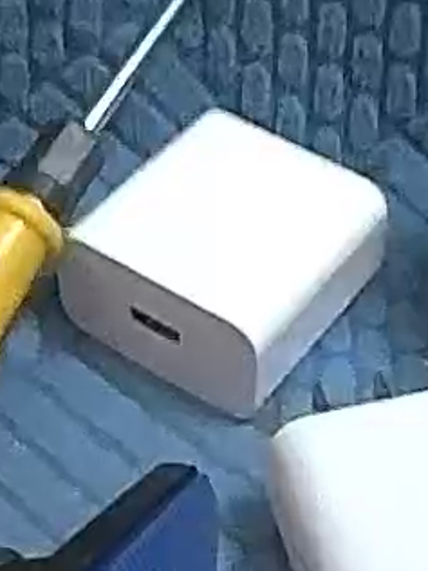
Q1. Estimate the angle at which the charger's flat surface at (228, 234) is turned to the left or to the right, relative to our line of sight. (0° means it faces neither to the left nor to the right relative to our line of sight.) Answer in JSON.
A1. {"direction": "right", "degrees": 5}

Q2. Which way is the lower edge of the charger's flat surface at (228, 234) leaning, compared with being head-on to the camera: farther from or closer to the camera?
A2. closer

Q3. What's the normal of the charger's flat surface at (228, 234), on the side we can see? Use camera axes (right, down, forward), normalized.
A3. x=0.05, y=-0.67, z=-0.74

